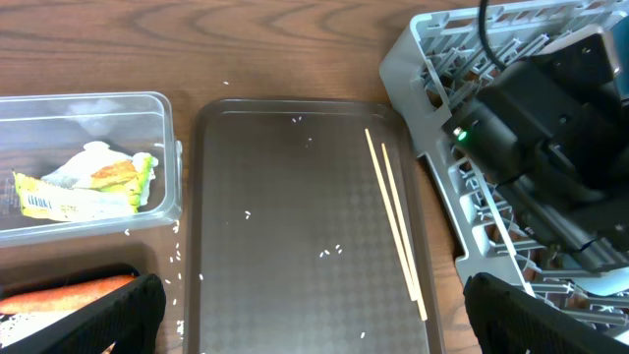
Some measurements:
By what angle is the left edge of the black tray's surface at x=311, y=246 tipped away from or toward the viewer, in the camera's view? toward the viewer by 9 degrees
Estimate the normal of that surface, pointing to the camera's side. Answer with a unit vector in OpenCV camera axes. (0.17, -0.29, -0.94)
